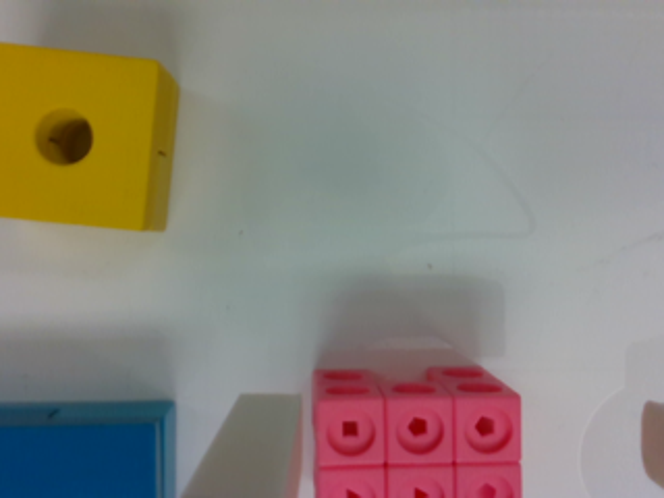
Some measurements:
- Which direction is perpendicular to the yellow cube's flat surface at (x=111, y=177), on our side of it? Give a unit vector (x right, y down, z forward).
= (0.04, 0.01, -1.00)
